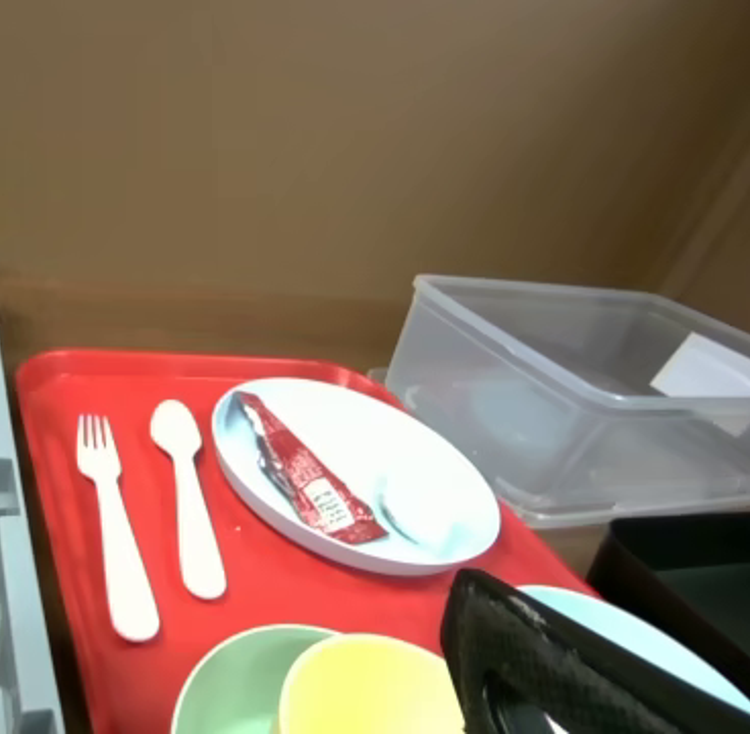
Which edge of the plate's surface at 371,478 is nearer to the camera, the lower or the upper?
Lower.
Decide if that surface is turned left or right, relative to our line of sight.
Right.
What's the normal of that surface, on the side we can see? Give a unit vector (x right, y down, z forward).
[0.33, -0.86, -0.40]
